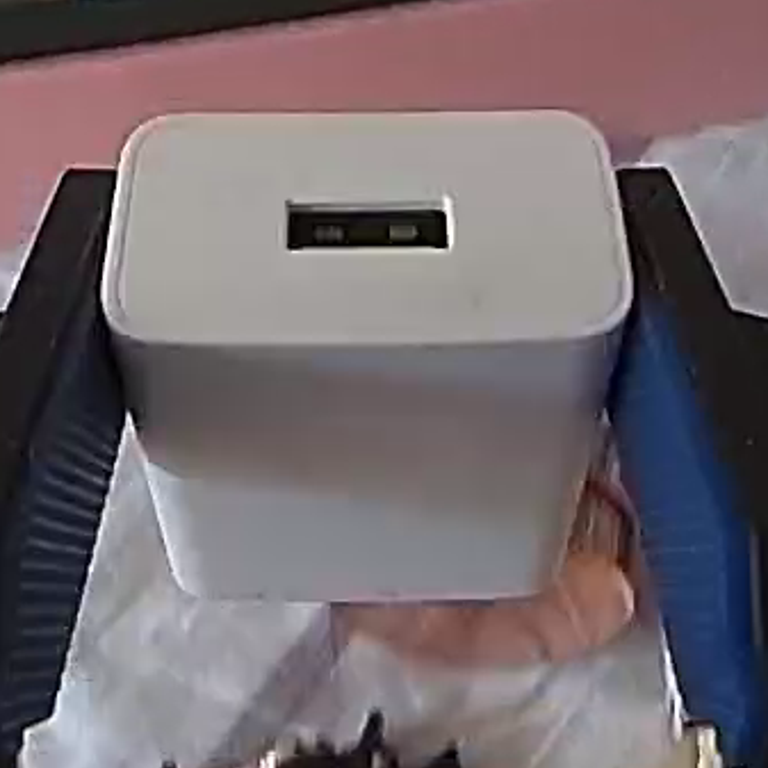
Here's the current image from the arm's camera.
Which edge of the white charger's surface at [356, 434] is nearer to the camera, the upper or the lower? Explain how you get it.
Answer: Normal (right, down, forward): x=-0.01, y=0.87, z=-0.49
Result: Upper.
